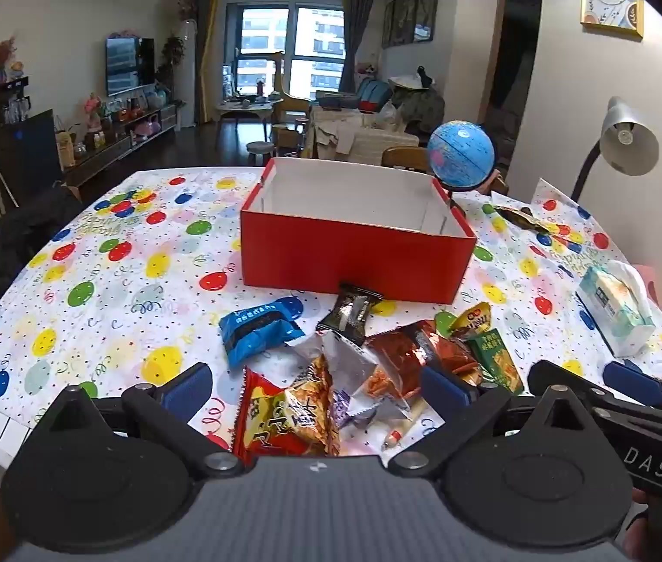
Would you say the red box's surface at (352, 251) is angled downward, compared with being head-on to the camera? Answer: Yep.
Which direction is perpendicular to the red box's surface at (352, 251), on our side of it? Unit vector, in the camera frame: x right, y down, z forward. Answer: [-0.04, 0.67, -0.74]
